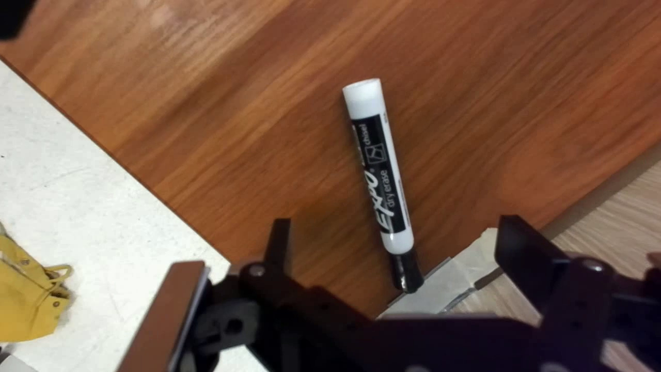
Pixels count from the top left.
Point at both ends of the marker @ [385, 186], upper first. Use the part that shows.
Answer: [360, 81] and [410, 293]
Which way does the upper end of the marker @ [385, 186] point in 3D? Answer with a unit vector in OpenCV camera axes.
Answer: x=-0.26, y=-0.89, z=-0.37
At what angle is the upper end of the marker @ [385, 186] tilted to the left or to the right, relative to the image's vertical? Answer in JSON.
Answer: {"direction": "left", "degrees": 13}
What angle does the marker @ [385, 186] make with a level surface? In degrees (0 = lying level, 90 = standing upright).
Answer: 4°
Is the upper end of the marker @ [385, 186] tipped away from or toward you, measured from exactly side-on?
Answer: toward
